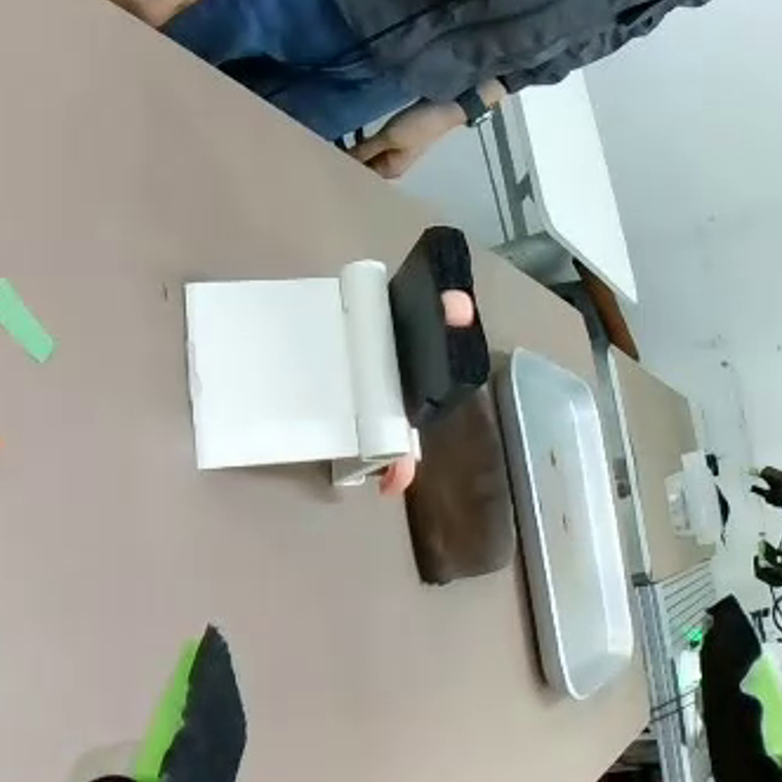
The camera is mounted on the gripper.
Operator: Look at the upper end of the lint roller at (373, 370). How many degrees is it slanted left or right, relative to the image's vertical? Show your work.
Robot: Ends: upper (358, 261); lower (390, 479)
Result: left by 8°
